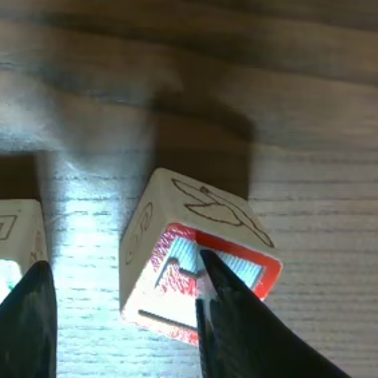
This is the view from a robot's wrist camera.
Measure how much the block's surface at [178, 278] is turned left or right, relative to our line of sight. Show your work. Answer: Normal (right, down, forward): (0.11, 0.30, -0.95)
Result: 5 degrees right
